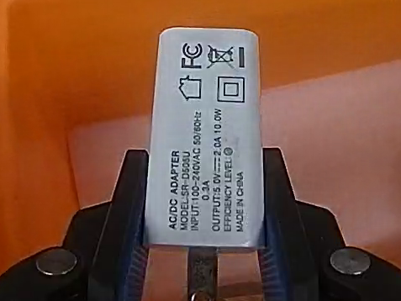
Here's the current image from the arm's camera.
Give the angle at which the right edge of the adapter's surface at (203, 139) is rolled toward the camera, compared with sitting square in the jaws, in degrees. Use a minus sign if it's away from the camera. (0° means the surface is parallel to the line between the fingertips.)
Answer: -1
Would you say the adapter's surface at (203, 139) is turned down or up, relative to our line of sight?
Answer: Up.
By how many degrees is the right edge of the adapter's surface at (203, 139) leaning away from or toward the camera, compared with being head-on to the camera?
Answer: Away from the camera by 2 degrees.
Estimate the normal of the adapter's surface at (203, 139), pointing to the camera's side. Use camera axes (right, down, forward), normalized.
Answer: x=0.03, y=-0.30, z=-0.95
